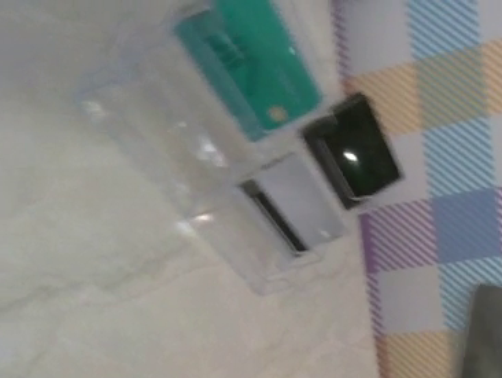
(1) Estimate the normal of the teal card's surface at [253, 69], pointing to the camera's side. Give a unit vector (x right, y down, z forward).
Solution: x=0.14, y=0.58, z=-0.81
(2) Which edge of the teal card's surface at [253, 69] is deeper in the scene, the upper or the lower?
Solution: Lower
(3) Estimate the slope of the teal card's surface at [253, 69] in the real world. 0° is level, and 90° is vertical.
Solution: 65°
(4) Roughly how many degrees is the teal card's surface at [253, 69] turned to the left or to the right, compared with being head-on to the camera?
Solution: Right by 8°
